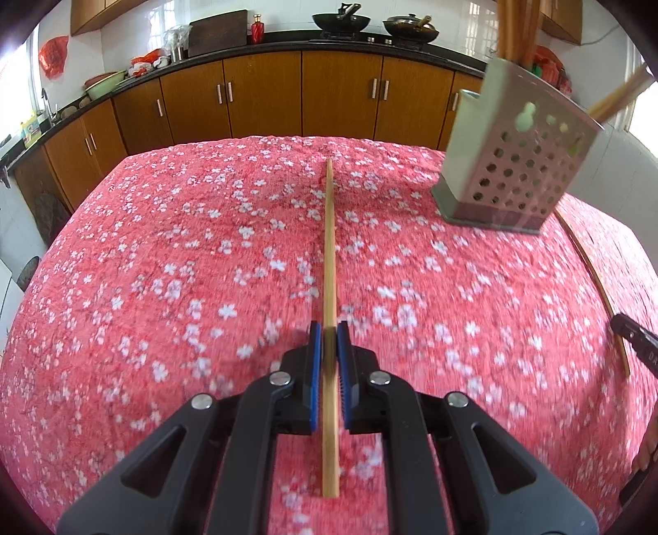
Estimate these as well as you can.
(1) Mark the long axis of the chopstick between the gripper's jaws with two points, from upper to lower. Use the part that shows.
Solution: column 328, row 158 and column 330, row 498
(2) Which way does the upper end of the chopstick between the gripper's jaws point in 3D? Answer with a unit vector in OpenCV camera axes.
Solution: x=0.00, y=-0.78, z=0.63
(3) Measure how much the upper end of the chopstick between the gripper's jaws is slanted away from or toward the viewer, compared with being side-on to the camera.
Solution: Away from the viewer by 41 deg.
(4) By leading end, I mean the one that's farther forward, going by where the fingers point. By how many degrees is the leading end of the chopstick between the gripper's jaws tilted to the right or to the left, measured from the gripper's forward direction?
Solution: 0 deg.
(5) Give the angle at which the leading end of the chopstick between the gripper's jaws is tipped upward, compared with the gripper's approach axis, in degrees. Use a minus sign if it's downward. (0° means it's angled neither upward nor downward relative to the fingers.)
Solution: 36
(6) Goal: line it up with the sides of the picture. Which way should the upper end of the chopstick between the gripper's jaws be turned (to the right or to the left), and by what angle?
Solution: 0 deg.
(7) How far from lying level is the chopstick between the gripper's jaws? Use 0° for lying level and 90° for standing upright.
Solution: 0 deg.
